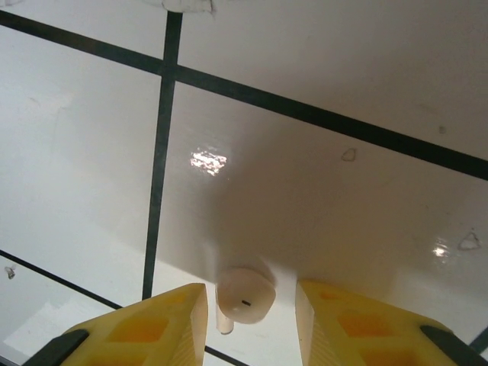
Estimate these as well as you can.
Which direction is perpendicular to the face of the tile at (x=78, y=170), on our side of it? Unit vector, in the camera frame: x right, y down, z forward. x=-0.30, y=0.41, z=-0.86
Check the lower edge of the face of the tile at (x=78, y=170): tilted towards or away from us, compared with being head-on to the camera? Away
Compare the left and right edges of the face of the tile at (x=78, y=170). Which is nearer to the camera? Right
